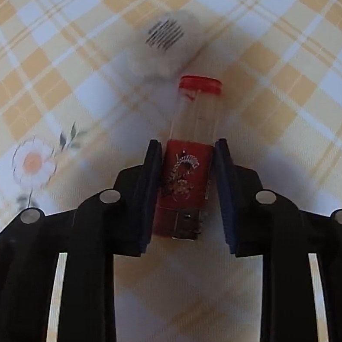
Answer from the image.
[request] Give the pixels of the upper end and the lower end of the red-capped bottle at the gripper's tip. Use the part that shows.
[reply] 201,76 and 175,238
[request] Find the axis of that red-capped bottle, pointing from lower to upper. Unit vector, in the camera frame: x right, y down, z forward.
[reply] [0.18, -0.96, 0.20]
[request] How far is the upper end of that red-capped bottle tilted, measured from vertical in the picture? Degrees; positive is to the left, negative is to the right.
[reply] -9
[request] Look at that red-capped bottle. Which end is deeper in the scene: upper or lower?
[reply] the upper end
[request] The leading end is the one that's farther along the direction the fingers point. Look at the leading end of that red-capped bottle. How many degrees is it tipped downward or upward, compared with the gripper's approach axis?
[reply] upward by 43 degrees
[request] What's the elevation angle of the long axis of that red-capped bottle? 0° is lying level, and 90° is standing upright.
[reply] 3 degrees
